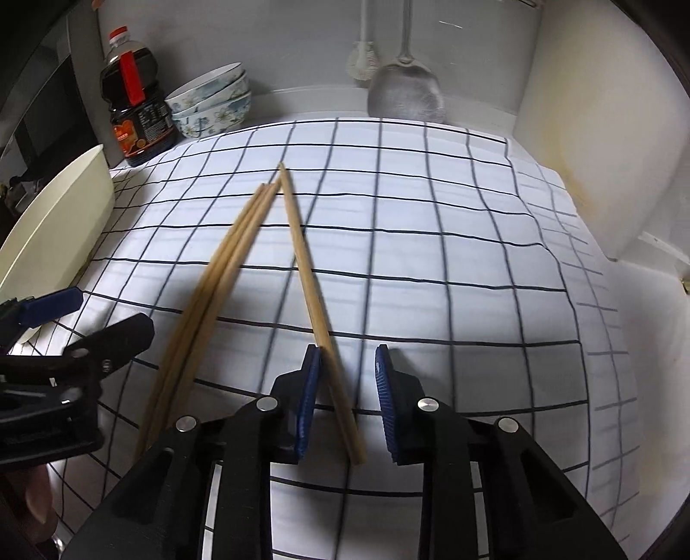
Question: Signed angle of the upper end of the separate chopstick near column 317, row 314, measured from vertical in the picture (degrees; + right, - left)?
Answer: -15

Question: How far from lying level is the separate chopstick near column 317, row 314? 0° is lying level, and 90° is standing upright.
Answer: 0°

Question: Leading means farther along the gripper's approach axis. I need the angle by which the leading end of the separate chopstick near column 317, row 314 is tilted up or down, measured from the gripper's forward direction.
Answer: 42° up

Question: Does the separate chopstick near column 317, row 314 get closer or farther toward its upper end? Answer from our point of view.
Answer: farther

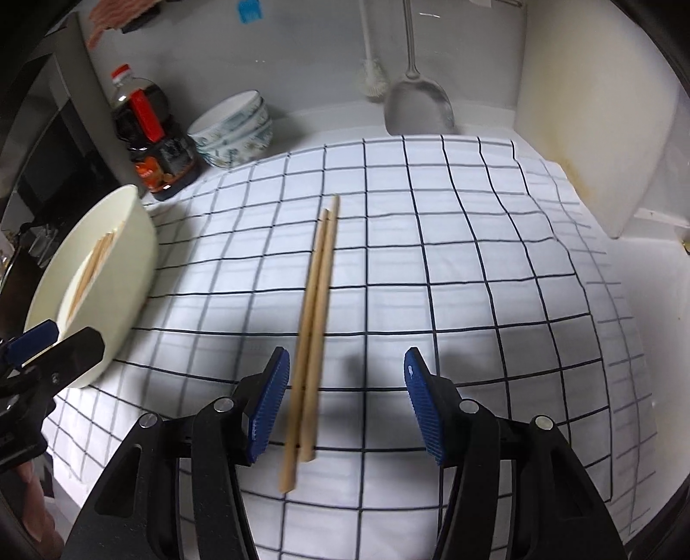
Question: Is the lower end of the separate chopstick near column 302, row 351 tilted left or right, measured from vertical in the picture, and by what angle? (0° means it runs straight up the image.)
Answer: 7° left

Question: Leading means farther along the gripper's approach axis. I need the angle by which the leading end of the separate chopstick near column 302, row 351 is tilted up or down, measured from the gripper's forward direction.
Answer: 43° up

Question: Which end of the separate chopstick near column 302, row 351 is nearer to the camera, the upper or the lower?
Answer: lower

